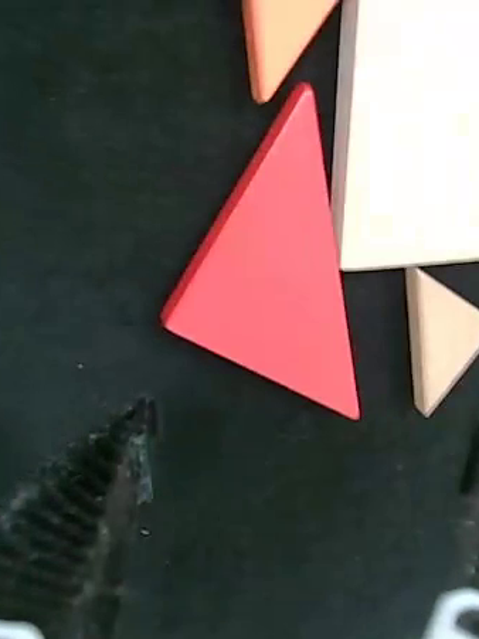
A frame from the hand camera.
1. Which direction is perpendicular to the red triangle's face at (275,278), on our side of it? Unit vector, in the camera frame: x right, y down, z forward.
(0.31, 0.38, -0.87)
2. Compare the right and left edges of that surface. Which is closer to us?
The left edge.
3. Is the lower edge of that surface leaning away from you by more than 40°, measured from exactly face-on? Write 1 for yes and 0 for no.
0
